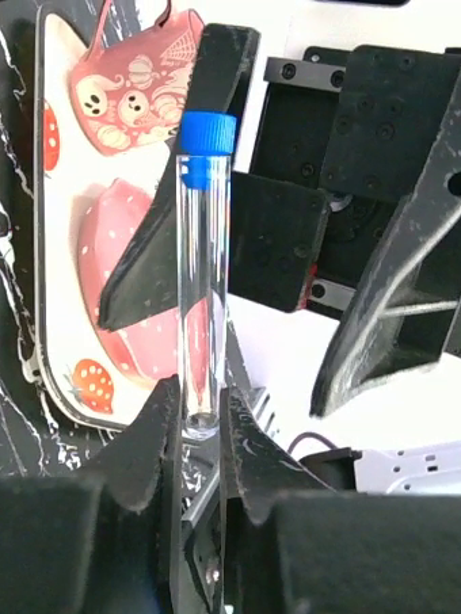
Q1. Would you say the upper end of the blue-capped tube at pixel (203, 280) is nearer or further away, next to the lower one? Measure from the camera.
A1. nearer

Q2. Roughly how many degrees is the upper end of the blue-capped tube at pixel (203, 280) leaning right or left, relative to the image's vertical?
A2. 0 degrees

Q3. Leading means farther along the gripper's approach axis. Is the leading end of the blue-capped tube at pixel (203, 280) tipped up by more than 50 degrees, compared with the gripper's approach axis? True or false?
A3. true

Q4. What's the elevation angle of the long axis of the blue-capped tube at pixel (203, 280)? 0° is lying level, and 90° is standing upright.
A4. 21 degrees

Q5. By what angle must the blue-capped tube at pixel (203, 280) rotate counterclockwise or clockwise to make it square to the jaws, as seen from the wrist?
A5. 0 degrees

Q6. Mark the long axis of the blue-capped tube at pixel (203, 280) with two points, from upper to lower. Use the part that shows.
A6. (204, 112) and (202, 439)

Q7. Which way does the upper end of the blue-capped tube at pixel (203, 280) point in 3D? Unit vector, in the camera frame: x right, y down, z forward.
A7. (0.02, -0.95, -0.31)

